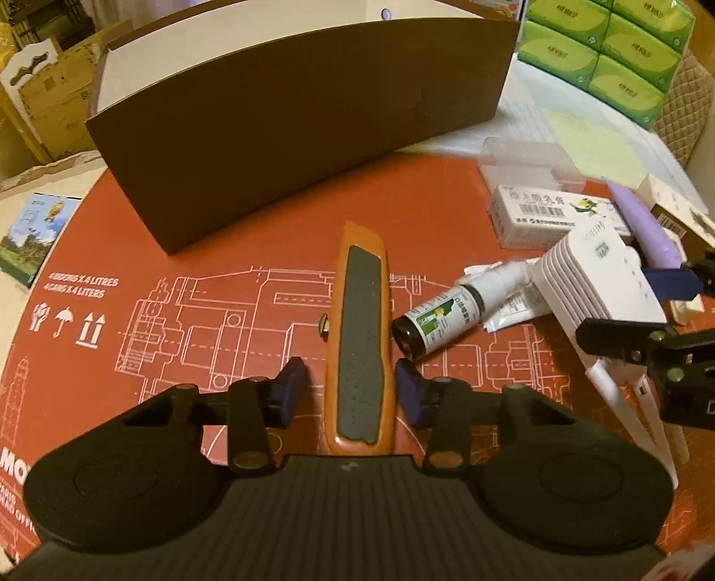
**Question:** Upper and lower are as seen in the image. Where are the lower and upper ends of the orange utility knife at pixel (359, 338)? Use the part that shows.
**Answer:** (355, 455) and (362, 221)

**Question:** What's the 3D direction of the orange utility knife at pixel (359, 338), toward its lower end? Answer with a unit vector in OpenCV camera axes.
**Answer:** x=-0.03, y=0.85, z=-0.53

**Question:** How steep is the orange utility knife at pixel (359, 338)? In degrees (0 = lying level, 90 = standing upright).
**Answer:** 2°

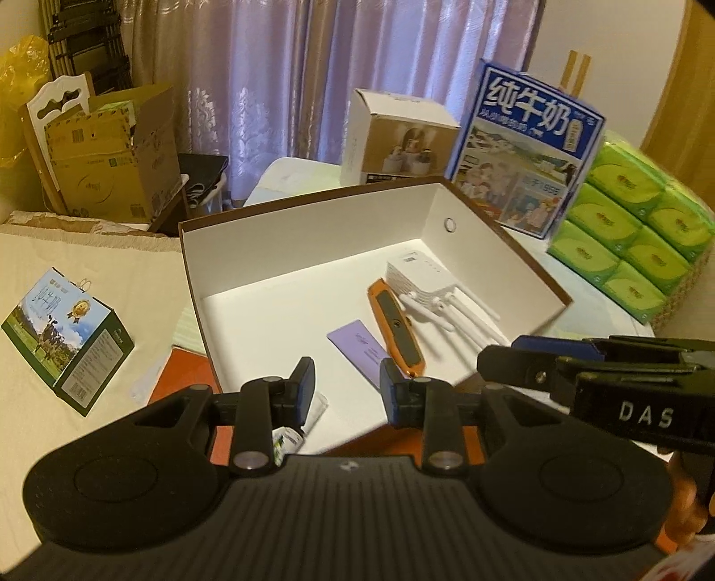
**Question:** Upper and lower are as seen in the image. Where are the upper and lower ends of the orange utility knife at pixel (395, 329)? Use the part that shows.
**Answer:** (375, 280) and (416, 378)

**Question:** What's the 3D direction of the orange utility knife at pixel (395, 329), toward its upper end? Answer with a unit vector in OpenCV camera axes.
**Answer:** x=-0.28, y=-0.74, z=0.62

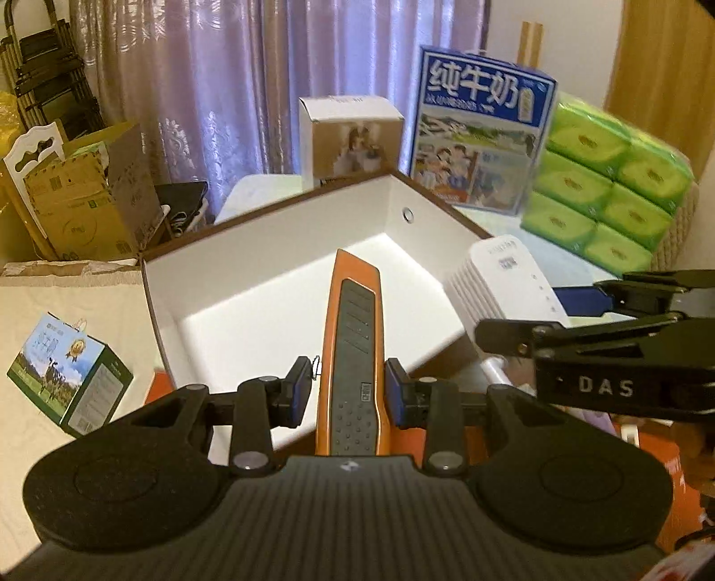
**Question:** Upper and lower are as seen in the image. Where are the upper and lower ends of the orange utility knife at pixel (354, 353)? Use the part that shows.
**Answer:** (354, 249) and (352, 455)

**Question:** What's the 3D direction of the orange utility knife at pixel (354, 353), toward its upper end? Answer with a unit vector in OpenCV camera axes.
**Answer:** x=0.00, y=-0.78, z=0.63

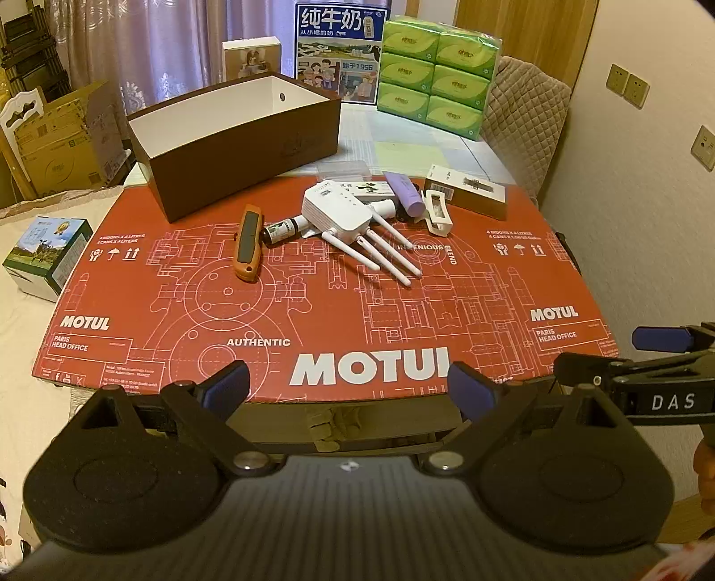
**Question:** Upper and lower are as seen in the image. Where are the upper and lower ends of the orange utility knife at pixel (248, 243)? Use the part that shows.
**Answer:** (253, 204) and (244, 281)

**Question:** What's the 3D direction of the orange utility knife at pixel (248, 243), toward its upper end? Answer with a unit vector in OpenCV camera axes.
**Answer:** x=-0.14, y=-0.77, z=0.62

